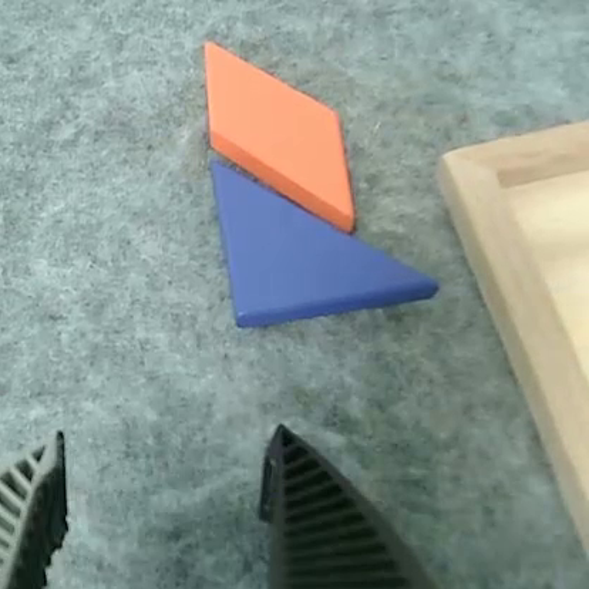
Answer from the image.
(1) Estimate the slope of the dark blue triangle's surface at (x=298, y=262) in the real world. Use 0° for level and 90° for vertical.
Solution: 2°
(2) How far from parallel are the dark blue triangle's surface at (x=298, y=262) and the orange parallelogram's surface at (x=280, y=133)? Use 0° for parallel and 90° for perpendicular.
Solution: 3°
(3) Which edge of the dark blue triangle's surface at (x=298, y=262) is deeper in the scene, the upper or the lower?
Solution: the upper edge
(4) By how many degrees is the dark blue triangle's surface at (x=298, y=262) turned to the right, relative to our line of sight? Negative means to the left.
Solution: 3
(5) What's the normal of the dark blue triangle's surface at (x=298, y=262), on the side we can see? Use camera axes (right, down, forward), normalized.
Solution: (0.05, -0.39, -0.92)
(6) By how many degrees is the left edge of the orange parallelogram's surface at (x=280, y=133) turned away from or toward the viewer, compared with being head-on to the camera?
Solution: 2° toward the viewer
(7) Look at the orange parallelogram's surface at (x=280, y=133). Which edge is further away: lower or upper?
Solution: the upper edge
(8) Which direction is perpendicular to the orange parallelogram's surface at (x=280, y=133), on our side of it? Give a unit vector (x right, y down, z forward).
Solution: (0.06, -0.43, -0.90)
